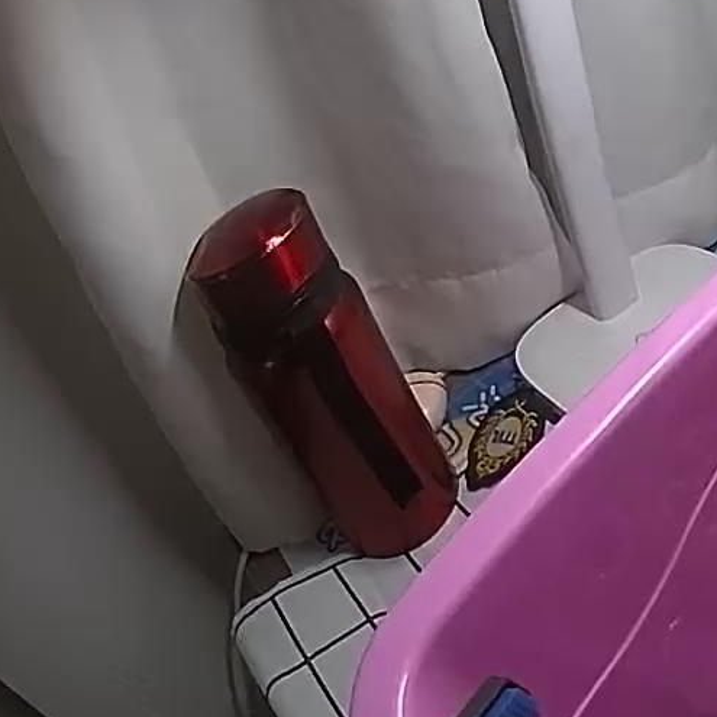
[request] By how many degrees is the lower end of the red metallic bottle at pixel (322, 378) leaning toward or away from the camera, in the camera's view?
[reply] 29 deg away
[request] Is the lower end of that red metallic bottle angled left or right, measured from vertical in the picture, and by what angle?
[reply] 30 deg right
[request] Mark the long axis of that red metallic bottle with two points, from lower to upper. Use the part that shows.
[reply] (425, 543) and (232, 206)
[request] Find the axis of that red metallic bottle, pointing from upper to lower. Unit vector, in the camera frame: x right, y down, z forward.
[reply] (0.45, 0.76, 0.46)
